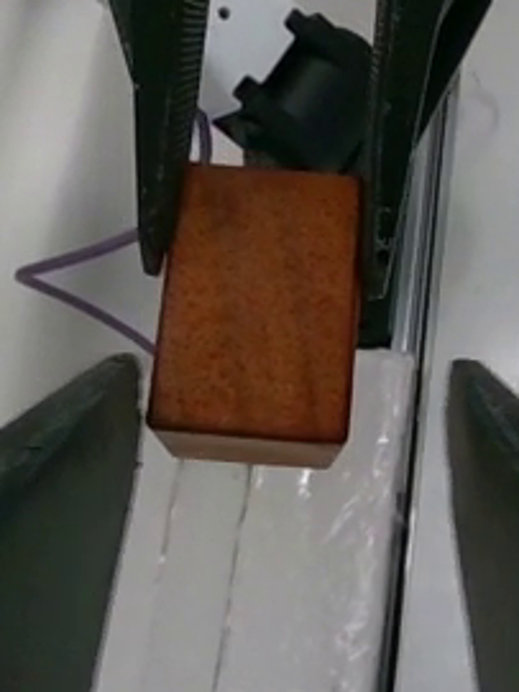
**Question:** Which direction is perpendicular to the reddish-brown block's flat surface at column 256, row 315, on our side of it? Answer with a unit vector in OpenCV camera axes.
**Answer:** (0.00, -0.16, -0.99)

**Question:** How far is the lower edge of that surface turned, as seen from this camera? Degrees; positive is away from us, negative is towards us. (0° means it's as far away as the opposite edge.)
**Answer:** -11

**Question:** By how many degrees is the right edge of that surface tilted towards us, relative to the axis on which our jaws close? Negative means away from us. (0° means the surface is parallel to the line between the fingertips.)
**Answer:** -5

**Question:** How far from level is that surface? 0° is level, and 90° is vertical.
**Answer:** 32 degrees

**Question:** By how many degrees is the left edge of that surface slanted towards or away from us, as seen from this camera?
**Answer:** 0 degrees

